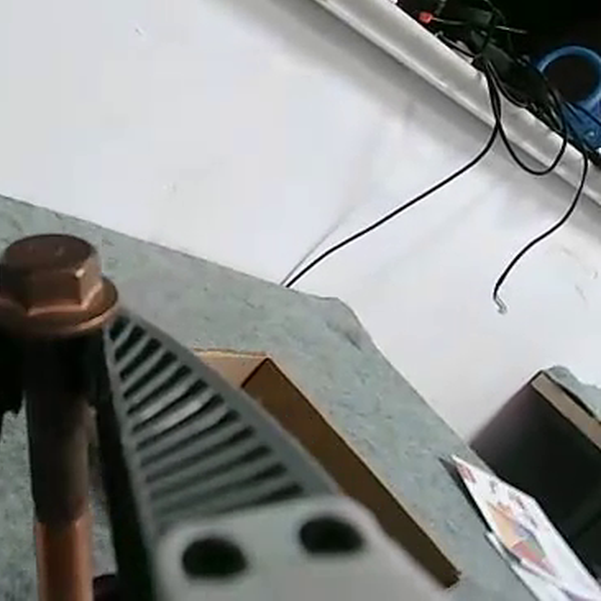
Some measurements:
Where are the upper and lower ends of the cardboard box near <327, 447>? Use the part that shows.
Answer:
<218, 332> and <455, 583>
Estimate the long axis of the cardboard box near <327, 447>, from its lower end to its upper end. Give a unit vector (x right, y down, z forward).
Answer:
x=-0.67, y=-0.63, z=0.39
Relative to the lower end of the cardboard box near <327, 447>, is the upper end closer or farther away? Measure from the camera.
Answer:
farther away
